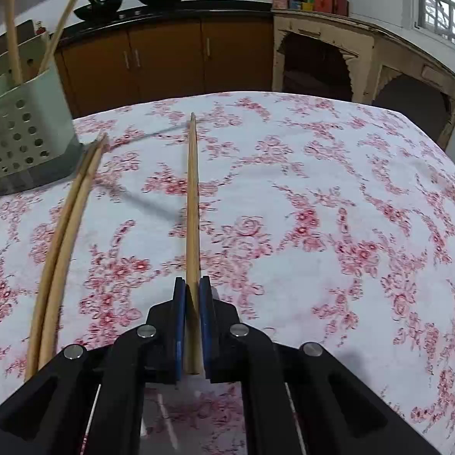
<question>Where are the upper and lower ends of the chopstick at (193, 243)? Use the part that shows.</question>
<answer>(192, 112) and (193, 374)</answer>
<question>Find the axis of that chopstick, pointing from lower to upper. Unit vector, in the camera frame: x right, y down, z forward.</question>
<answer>x=-0.09, y=-0.77, z=0.63</answer>
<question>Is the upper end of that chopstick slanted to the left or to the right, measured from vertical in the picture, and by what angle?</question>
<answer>0°</answer>
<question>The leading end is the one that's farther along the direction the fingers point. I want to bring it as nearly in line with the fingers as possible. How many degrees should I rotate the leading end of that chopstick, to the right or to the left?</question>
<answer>0°</answer>
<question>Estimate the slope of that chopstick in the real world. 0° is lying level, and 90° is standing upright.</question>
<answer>1°</answer>
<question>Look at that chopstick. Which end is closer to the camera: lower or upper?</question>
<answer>lower</answer>
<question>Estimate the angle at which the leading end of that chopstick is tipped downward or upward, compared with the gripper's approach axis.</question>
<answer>up by 35°</answer>
